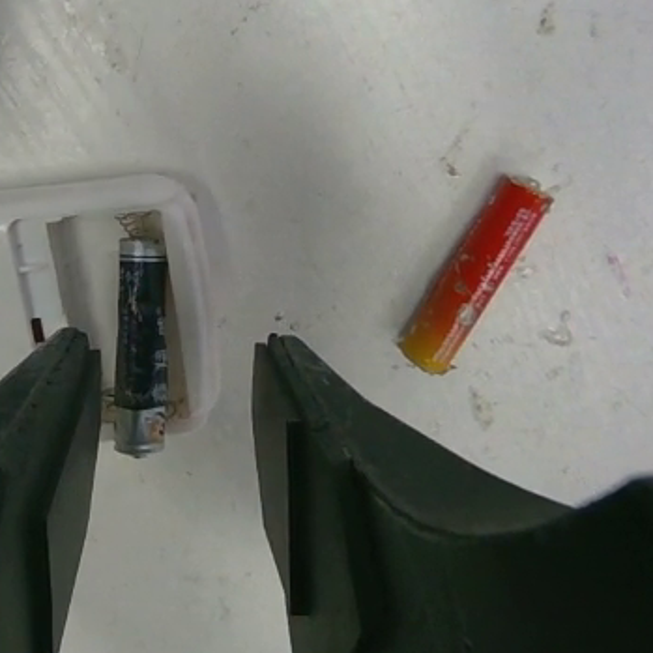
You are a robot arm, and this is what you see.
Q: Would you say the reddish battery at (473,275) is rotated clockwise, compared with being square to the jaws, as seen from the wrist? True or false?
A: True.
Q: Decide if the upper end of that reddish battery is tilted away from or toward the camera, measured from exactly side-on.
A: Toward the camera.
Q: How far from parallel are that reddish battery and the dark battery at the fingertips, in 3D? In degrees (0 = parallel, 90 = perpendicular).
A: 28 degrees.
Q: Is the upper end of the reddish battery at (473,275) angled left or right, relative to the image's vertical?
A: Right.
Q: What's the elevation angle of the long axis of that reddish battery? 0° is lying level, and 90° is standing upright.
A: 0 degrees.
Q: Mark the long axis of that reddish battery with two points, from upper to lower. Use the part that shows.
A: (532,181) and (415,365)
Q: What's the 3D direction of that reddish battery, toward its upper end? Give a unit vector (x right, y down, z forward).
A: [0.48, -0.81, -0.34]
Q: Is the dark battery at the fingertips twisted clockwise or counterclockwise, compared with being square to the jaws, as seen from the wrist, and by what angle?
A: Clockwise by 1 degree.
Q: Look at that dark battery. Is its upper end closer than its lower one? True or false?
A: True.
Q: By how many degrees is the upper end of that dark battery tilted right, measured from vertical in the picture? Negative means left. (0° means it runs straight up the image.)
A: 0
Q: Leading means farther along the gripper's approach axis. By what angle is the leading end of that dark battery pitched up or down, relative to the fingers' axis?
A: Up by 47 degrees.
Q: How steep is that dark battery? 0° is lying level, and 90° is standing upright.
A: 14 degrees.
